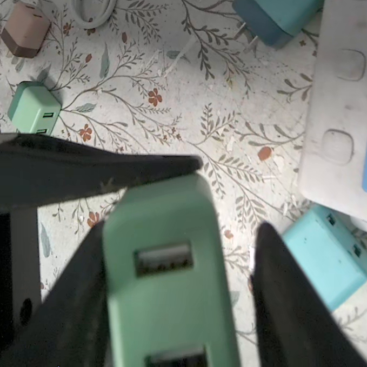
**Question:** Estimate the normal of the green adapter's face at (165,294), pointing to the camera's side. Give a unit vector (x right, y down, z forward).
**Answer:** x=0.03, y=0.13, z=-0.99

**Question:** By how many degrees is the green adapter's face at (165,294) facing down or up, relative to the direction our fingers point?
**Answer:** 40 degrees up

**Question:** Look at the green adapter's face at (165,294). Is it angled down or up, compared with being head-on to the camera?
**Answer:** down

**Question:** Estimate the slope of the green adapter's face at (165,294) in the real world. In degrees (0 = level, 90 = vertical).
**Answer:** 36 degrees

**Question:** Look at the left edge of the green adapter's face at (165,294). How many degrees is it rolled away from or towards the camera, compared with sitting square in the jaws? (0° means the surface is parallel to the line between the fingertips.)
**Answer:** 1 degree towards the camera

